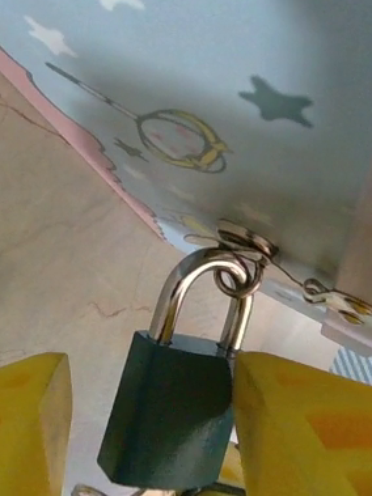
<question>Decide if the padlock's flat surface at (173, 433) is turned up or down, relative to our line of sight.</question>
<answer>Down.</answer>
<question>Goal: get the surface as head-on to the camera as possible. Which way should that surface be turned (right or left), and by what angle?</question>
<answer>Turn it 27 degrees left.</answer>
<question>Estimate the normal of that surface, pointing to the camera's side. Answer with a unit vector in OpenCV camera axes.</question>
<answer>x=0.43, y=0.19, z=-0.88</answer>
